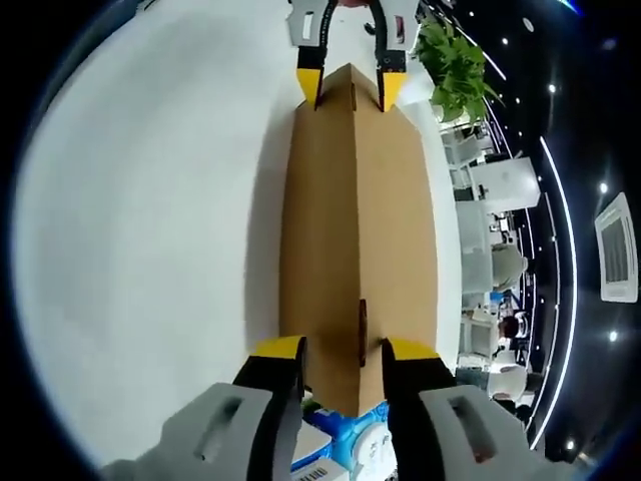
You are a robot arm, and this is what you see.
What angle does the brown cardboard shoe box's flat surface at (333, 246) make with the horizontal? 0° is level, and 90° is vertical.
87 degrees
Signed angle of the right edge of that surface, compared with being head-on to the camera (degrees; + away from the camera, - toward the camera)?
-48
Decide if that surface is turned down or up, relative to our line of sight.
up
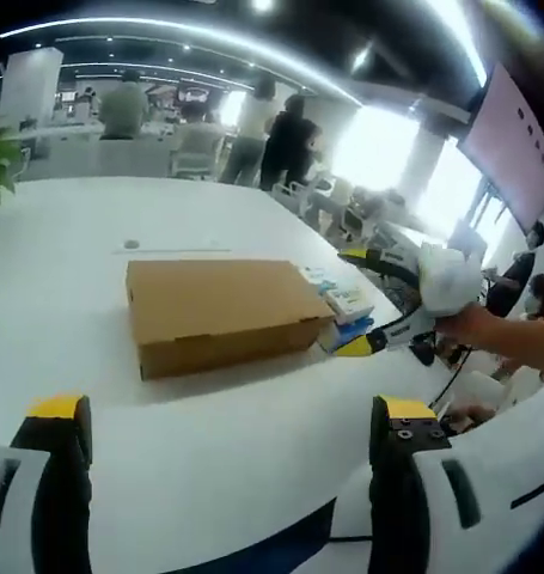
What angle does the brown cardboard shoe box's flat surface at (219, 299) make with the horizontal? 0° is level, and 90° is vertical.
1 degree
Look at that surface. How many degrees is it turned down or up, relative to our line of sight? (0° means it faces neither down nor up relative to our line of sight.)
up by 48 degrees
